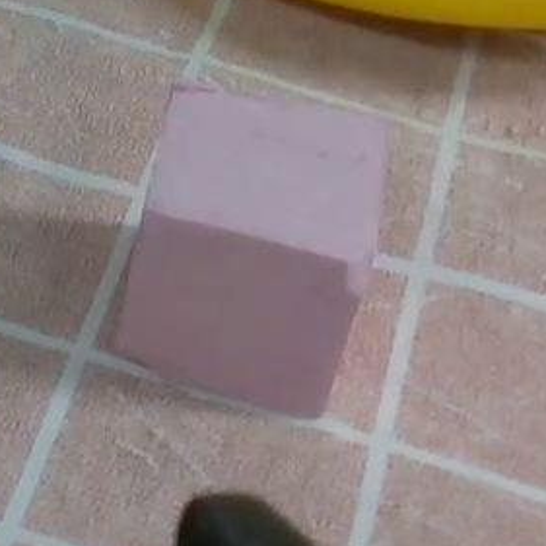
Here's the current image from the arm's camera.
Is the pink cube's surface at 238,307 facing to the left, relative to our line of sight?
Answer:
Yes.
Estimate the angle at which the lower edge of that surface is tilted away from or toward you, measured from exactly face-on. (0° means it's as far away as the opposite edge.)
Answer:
Away by 42 degrees.
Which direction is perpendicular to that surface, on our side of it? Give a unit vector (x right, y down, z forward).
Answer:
(-0.16, 0.64, -0.75)
